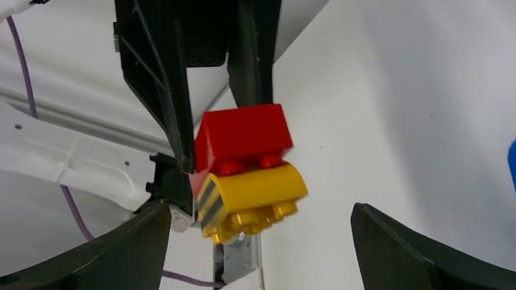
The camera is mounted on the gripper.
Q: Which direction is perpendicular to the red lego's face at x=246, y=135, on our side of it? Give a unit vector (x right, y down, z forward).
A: (0.22, -0.41, -0.89)
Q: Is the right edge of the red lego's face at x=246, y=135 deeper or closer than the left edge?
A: Deeper
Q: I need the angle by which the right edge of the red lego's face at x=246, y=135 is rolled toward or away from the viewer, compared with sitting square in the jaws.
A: 14 degrees away
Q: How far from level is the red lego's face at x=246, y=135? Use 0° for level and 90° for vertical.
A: 69 degrees
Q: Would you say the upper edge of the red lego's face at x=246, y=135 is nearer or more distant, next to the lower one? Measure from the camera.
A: More distant
